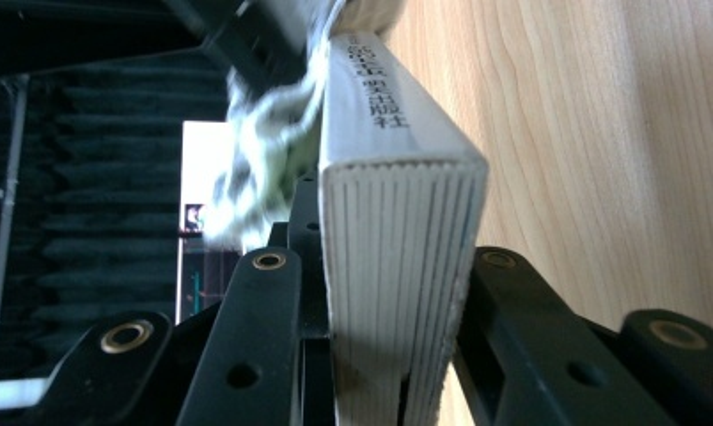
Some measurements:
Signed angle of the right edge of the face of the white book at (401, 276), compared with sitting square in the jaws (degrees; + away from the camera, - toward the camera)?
-2

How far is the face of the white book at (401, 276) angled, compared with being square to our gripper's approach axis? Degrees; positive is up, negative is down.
-11

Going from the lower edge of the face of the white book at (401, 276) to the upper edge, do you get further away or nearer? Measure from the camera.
nearer

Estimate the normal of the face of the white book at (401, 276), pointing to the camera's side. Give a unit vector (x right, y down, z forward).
[0.02, 0.48, -0.88]

